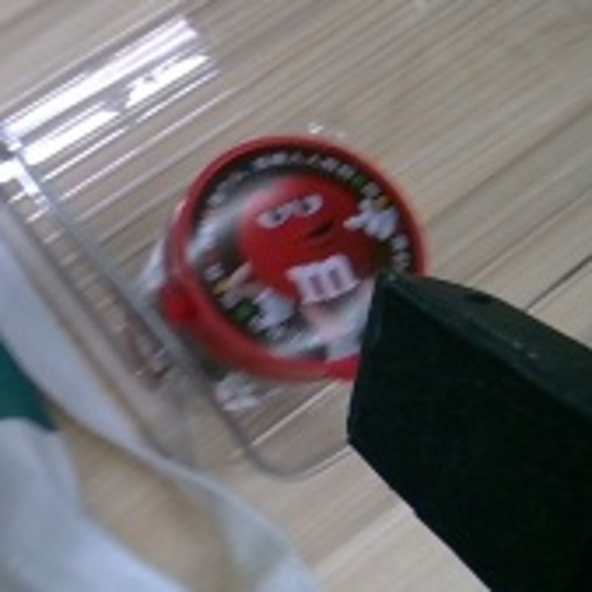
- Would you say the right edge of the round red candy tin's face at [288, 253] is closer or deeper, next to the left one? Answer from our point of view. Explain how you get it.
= Normal (right, down, forward): (0.30, -0.32, -0.90)
Result: deeper
